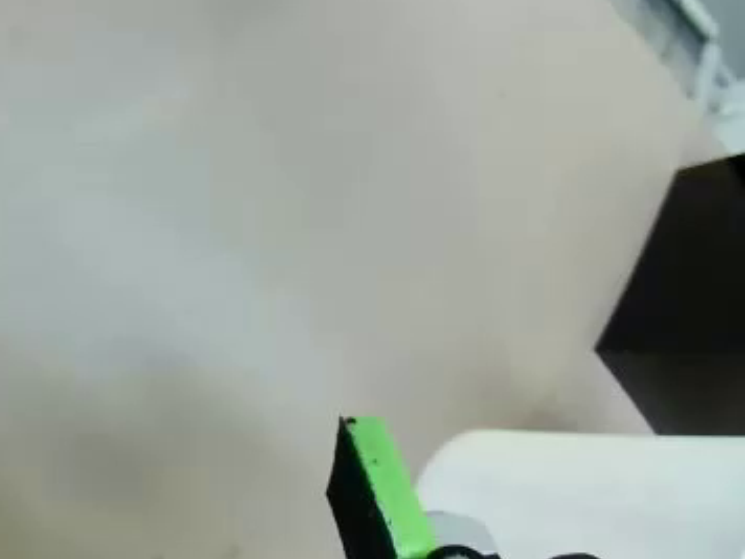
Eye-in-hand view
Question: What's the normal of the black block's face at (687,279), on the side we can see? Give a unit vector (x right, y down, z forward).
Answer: [-0.67, -0.66, -0.34]

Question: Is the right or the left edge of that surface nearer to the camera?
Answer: the right edge

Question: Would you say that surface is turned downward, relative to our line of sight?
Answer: no

